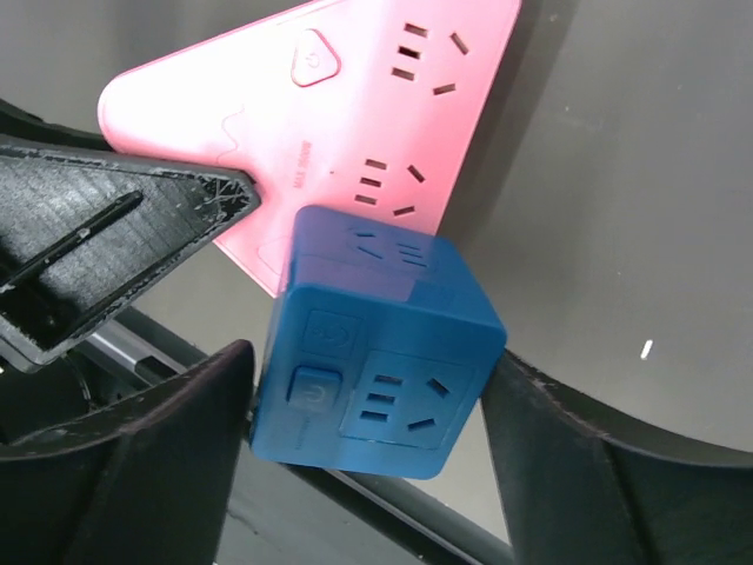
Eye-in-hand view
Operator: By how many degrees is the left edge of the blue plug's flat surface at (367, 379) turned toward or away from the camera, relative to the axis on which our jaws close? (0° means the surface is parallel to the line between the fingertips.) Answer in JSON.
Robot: {"direction": "toward", "degrees": 5}
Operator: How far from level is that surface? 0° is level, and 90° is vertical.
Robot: 33°
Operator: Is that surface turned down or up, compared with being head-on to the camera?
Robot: down
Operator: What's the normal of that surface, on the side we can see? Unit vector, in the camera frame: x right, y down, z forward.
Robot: x=0.10, y=0.40, z=-0.91
